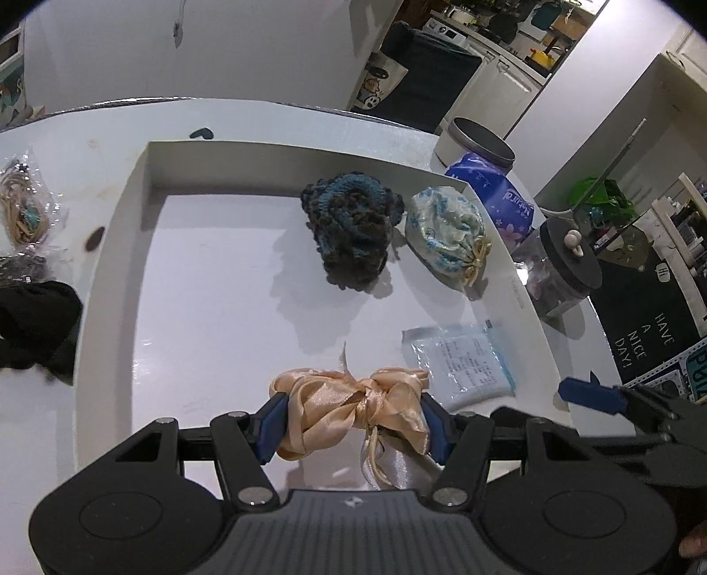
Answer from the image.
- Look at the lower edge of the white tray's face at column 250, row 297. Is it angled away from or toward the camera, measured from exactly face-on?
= toward
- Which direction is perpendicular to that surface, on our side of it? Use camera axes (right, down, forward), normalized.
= x=0.34, y=-0.53, z=-0.78
